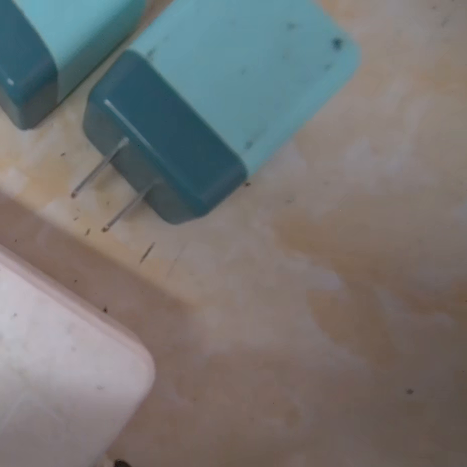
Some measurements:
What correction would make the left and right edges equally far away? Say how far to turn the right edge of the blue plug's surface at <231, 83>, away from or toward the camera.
turn it toward the camera by 27 deg

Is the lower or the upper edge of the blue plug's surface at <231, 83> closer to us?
lower

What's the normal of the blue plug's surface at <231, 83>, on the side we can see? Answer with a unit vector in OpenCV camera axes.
(0.47, -0.09, -0.88)

